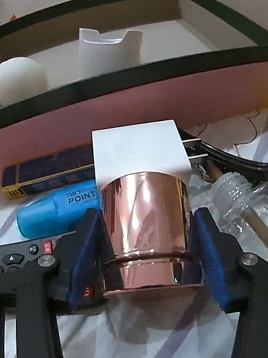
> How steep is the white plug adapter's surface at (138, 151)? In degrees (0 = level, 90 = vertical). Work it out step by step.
Normal (right, down, forward): x=-0.03, y=-0.56, z=-0.83
Up: x=-0.14, y=-0.54, z=-0.83
Result: 6°
